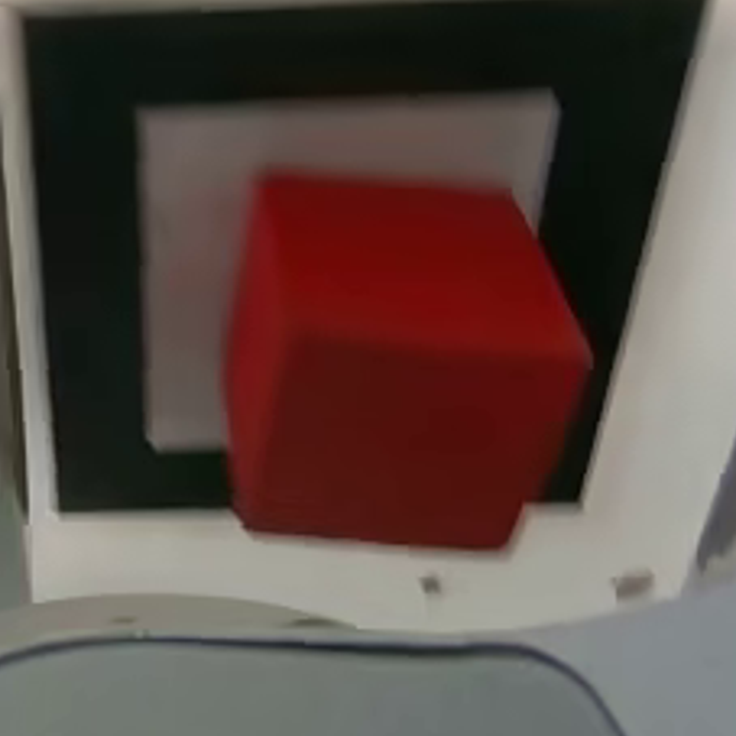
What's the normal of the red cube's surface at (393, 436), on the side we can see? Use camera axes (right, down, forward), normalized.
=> x=0.14, y=0.64, z=-0.75
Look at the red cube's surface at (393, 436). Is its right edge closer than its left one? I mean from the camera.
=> No.
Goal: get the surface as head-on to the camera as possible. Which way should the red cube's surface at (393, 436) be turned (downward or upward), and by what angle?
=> Turn it up by 44 degrees.
